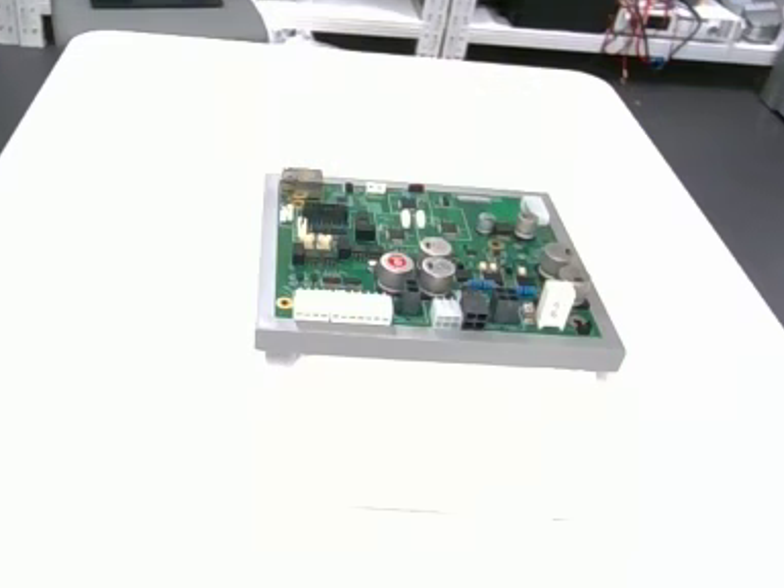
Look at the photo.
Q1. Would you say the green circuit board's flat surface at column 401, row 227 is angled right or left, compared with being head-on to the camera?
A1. right

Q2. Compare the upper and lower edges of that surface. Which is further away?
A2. upper

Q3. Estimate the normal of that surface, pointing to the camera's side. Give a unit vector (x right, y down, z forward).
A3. [0.16, -0.79, -0.59]

